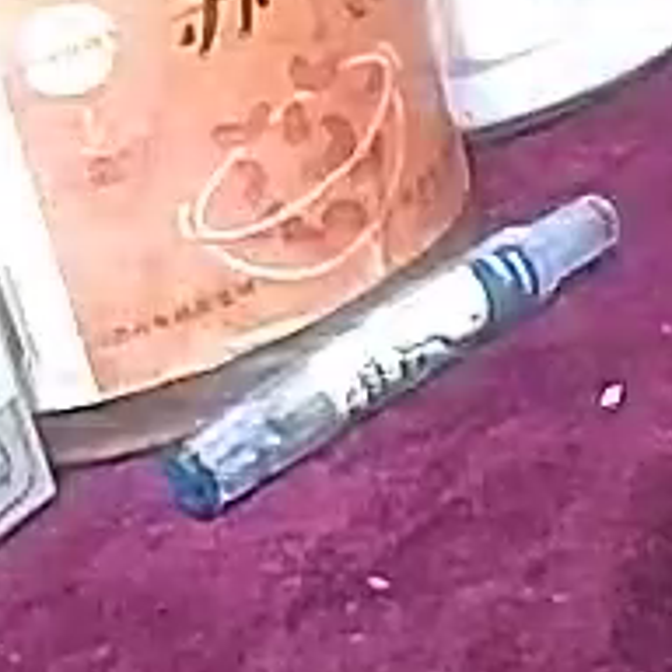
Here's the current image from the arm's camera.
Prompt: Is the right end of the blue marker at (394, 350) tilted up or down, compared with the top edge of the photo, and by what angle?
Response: Up by 33°.

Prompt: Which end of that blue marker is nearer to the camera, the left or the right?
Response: Left.

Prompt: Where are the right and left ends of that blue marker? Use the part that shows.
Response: (617, 213) and (178, 498)

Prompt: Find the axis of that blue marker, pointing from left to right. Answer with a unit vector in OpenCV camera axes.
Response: [0.75, -0.47, 0.45]

